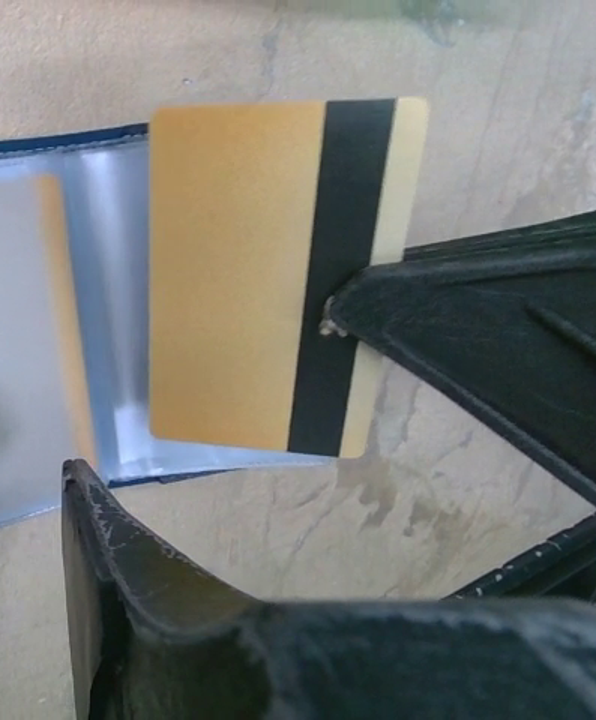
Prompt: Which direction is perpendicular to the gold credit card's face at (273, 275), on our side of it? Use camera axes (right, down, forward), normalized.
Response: x=0.07, y=0.40, z=-0.91

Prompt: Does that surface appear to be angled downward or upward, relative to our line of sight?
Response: downward

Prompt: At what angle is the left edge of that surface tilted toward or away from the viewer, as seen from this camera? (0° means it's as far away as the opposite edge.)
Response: 3° toward the viewer

